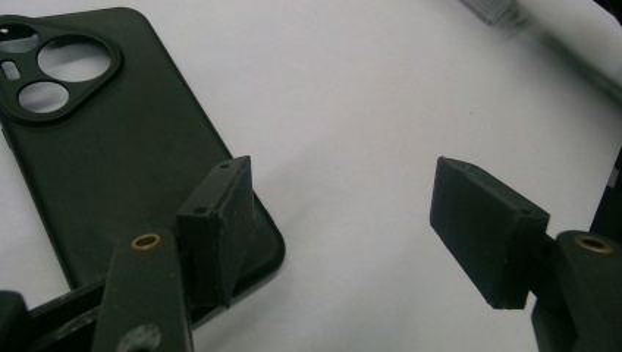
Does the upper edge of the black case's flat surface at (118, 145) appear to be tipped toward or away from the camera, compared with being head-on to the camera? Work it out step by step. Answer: Normal (right, down, forward): (0.30, -0.44, -0.85)
Result: Away from the camera.
